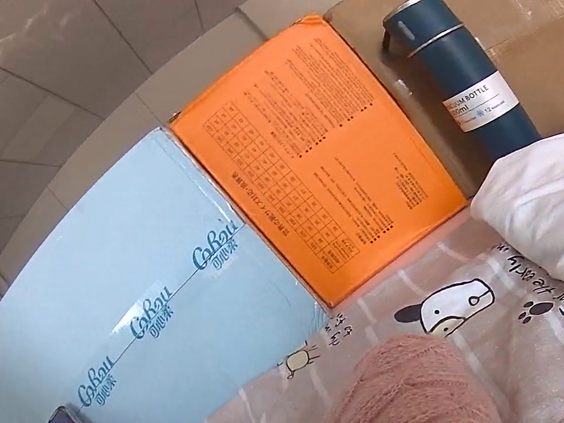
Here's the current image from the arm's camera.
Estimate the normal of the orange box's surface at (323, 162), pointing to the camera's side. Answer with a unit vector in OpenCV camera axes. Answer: (-0.09, 0.10, -0.99)
